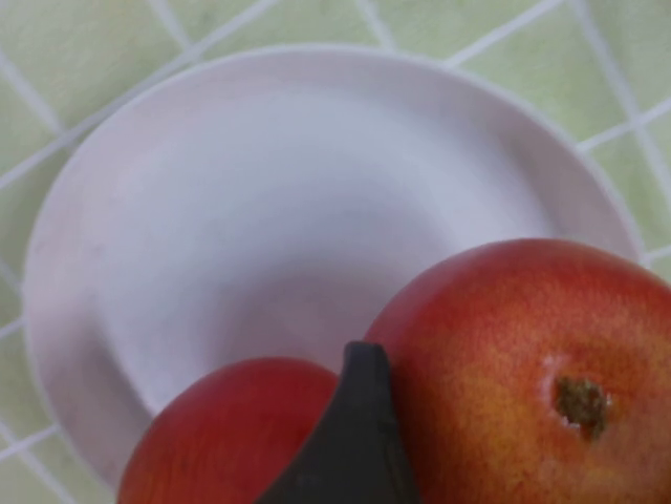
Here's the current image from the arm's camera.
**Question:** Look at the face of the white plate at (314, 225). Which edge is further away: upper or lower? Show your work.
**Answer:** Normal (right, down, forward): (-0.06, 0.37, -0.93)
Result: The lower edge.

